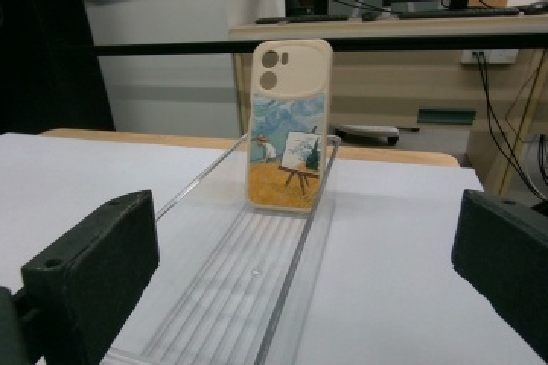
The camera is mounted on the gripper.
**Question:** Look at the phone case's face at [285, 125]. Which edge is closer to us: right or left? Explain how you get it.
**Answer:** Normal (right, down, forward): (-0.29, 0.04, -0.96)
Result: right

